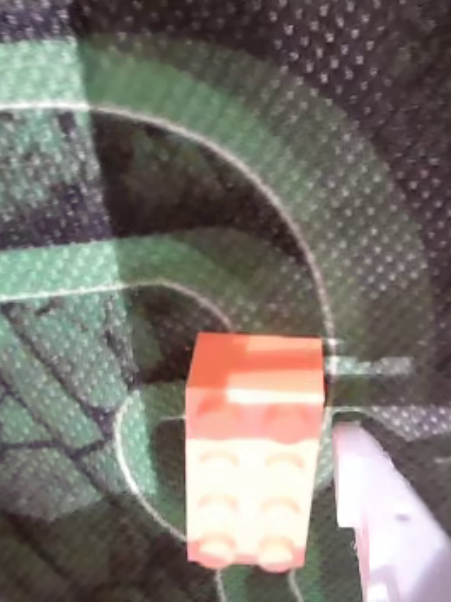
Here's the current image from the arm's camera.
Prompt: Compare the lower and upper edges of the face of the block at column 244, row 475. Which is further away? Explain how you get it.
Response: Normal (right, down, forward): [-0.11, 0.49, -0.87]
Result: lower

